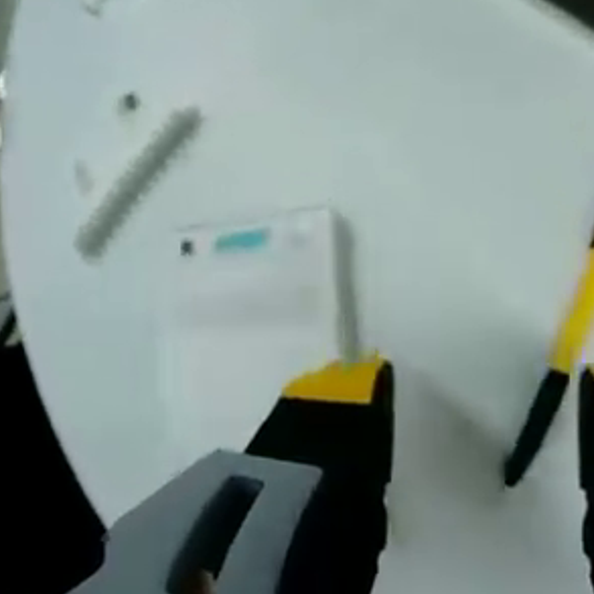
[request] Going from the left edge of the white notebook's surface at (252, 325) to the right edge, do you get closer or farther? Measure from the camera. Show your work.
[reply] Normal (right, down, forward): x=-0.40, y=-0.15, z=-0.91
Result: closer
